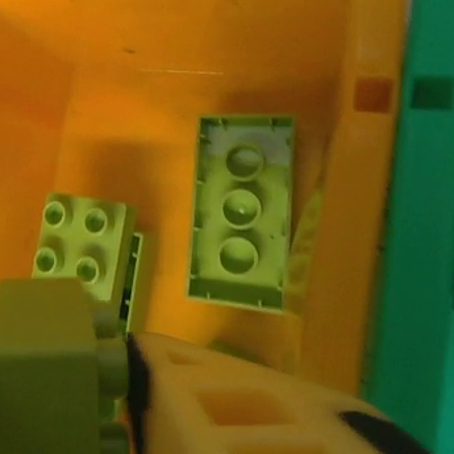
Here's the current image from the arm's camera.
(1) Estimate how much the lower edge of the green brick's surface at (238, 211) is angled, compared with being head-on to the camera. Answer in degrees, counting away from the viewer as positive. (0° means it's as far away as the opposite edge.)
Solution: -3
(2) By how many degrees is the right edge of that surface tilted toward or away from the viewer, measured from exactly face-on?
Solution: toward by 7°
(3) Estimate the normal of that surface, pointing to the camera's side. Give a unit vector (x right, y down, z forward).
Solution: [-0.15, -0.02, -0.99]
